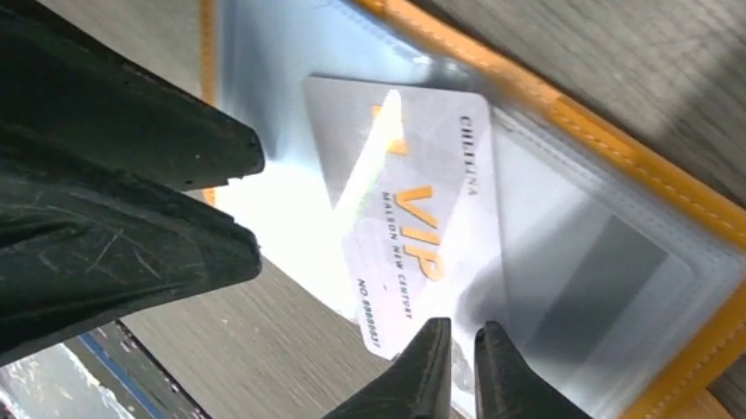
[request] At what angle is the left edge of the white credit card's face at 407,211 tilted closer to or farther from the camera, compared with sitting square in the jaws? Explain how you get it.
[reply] Normal (right, down, forward): x=-0.67, y=0.41, z=-0.62
Line between the fingertips: x=0.99, y=-0.01, z=-0.16
Result: 35 deg farther
